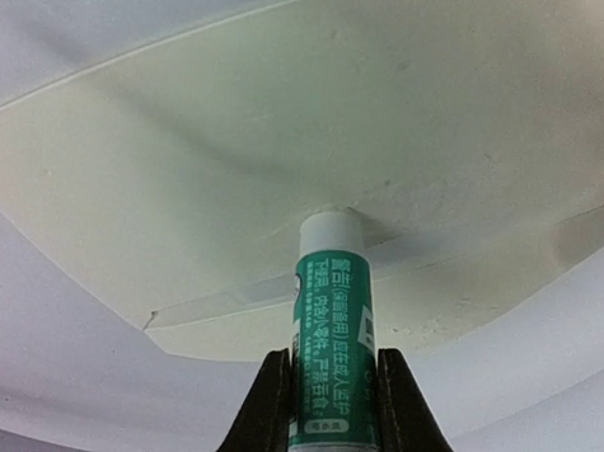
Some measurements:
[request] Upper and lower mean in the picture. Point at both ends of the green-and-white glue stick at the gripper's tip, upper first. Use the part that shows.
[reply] (328, 211) and (338, 451)
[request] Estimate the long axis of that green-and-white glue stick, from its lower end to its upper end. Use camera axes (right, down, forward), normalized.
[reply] (0.01, -0.77, 0.63)
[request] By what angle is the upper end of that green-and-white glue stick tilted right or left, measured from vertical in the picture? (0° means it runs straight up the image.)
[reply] 2 deg left.
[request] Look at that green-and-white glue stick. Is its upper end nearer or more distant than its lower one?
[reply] More distant.
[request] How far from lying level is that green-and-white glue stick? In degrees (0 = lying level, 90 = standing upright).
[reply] 82 deg.
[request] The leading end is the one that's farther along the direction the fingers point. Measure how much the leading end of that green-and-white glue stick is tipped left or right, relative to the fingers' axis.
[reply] 2 deg left.
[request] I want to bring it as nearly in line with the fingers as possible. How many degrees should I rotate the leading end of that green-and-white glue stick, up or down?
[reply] Turn it 14 deg down.
